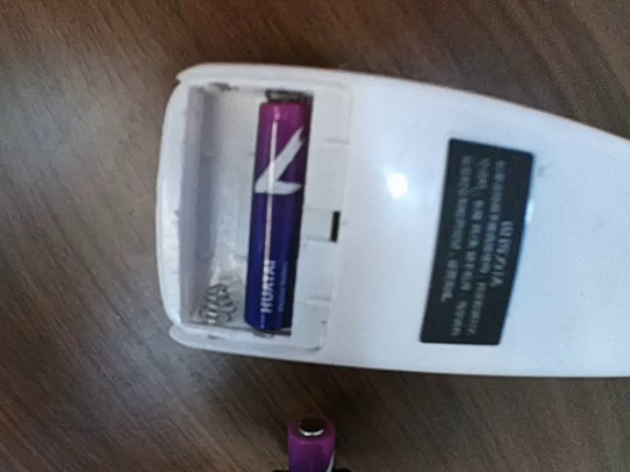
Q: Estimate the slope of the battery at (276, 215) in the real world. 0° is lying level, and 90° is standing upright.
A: 1 deg
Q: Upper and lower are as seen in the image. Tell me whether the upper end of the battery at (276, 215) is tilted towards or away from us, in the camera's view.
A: towards
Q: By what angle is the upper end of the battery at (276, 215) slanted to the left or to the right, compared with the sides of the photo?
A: 3 deg right
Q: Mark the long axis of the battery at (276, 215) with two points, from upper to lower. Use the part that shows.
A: (284, 99) and (271, 331)
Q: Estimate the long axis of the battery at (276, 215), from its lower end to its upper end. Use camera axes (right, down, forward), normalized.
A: [0.07, -0.98, -0.18]
